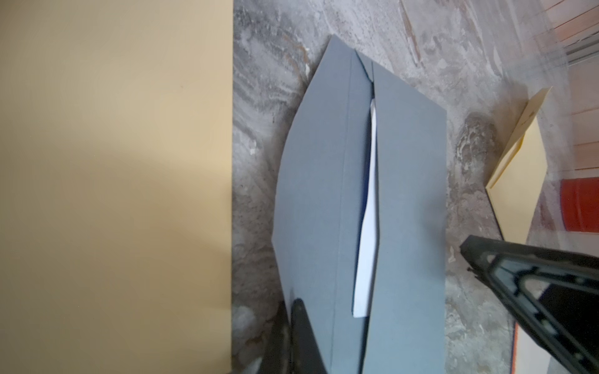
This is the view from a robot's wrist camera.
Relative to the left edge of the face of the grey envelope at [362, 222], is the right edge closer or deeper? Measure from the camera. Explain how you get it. Normal (right, down, forward): (0.50, -0.08, -0.86)
Result: Deeper.
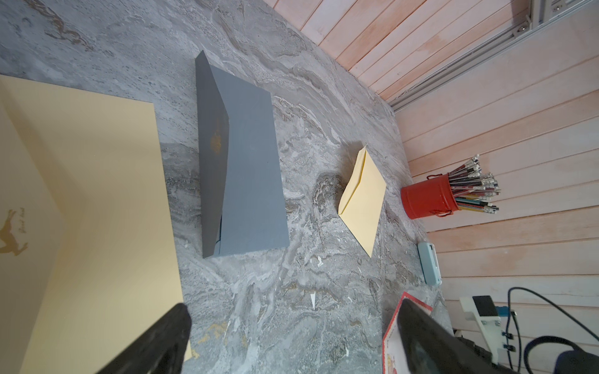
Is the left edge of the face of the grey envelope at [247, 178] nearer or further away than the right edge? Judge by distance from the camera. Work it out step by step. Normal (right, down, forward): (0.68, -0.29, -0.68)
Result: Nearer.
